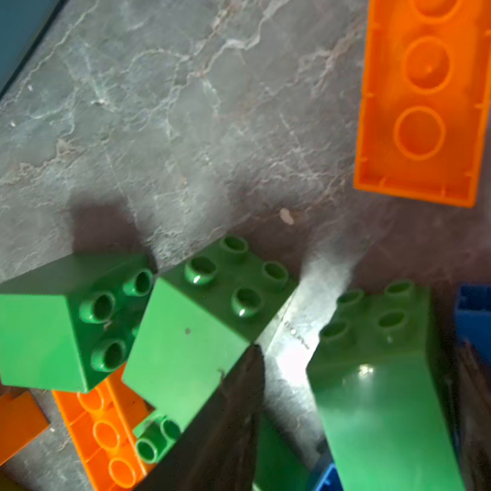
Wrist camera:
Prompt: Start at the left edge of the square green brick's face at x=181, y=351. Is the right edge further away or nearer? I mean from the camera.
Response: nearer

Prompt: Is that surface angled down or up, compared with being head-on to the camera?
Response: down

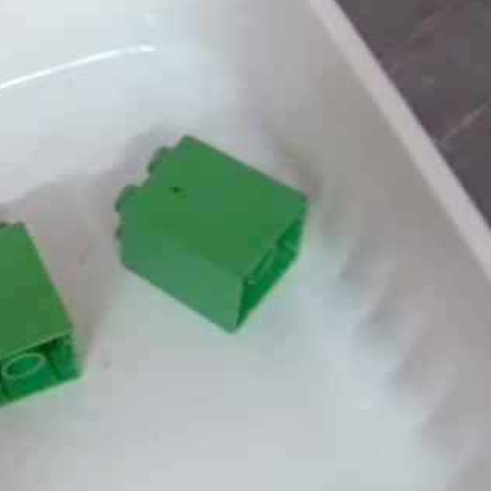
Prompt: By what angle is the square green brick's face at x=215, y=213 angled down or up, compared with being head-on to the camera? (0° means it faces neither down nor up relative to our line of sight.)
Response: up by 32 degrees

